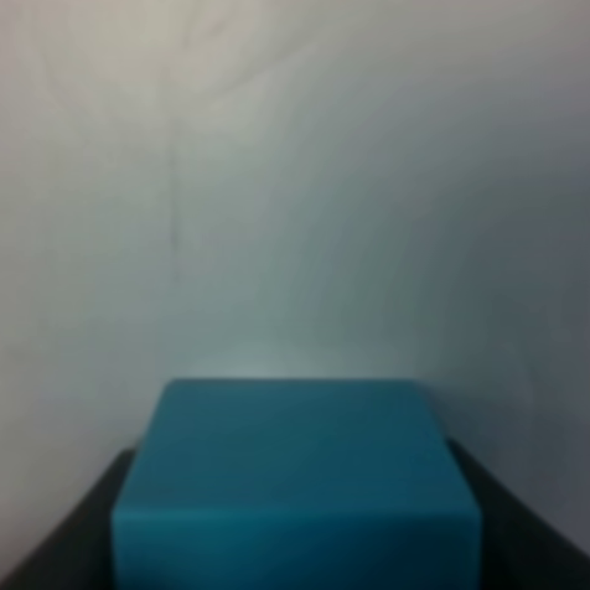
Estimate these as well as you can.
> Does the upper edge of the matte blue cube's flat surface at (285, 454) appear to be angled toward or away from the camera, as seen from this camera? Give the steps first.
Normal (right, down, forward): x=0.02, y=-0.92, z=-0.39
Result: Away from the camera.
